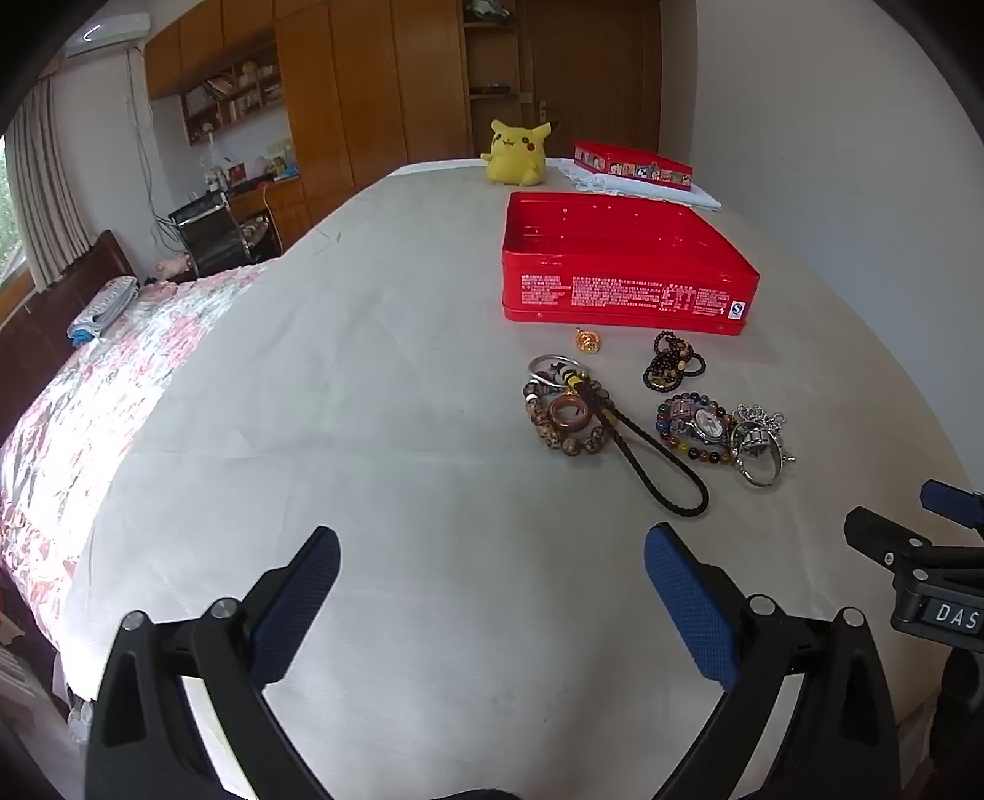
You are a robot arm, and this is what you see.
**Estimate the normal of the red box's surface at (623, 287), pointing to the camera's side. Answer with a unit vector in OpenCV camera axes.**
[-0.08, 0.69, -0.72]

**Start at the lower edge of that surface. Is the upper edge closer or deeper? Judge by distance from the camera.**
Closer

